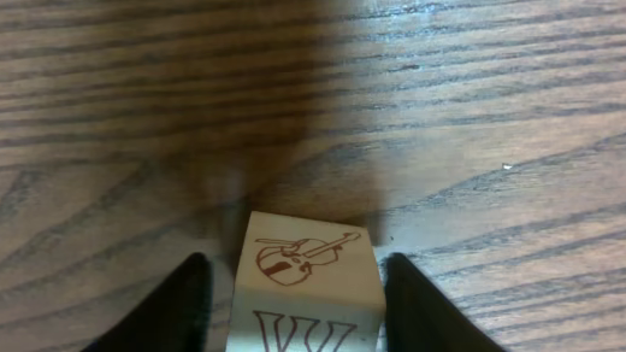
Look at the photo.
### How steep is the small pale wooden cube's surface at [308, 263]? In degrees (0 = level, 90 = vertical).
89°

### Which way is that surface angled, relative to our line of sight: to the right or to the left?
to the right

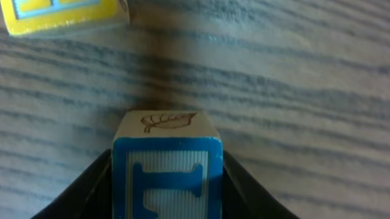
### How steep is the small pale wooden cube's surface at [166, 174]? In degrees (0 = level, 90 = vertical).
0°

